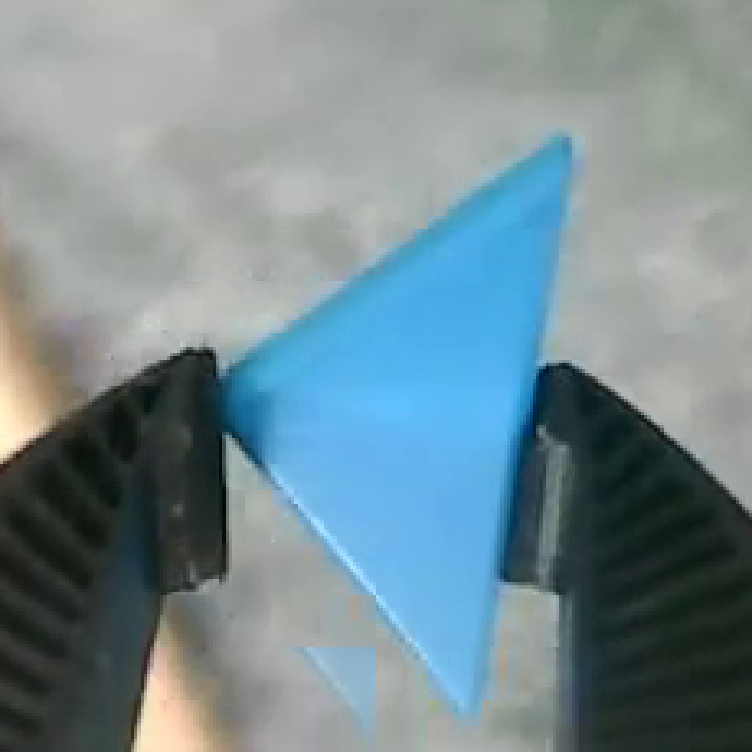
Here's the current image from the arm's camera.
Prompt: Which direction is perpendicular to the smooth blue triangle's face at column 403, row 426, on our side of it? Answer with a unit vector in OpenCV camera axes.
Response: (-0.01, 0.09, -1.00)

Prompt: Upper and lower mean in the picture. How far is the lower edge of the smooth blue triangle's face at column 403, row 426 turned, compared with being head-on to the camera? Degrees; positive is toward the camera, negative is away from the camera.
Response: -7

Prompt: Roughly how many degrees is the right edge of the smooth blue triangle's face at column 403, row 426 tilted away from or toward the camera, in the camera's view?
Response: away from the camera by 1 degree

